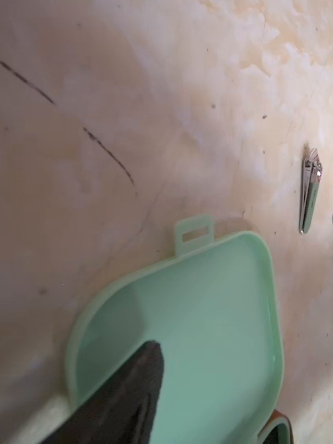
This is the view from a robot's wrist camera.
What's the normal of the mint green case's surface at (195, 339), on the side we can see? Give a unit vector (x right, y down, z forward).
[0.54, 0.11, -0.83]
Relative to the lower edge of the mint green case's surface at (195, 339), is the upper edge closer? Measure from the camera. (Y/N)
Y
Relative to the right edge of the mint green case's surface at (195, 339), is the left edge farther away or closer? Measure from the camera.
Closer
